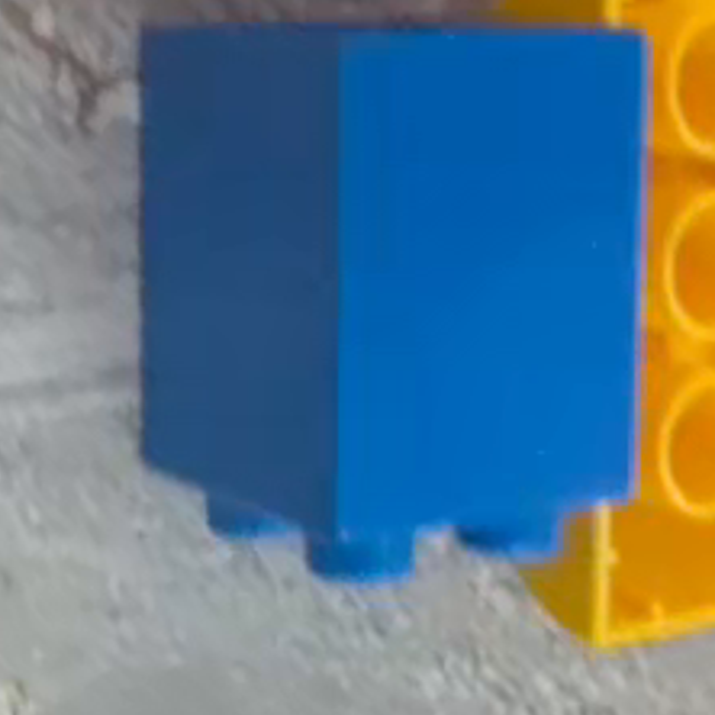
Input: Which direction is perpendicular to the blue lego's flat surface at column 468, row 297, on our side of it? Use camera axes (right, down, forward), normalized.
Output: (0.56, 0.14, -0.82)
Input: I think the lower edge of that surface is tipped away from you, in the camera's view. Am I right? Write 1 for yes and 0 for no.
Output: 1
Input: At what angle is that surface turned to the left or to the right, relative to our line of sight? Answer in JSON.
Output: {"direction": "right", "degrees": 37}
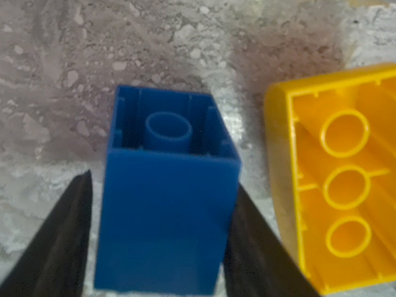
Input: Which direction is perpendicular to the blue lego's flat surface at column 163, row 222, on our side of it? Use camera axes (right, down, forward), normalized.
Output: (0.14, 0.54, -0.83)
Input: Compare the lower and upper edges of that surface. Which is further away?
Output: the lower edge
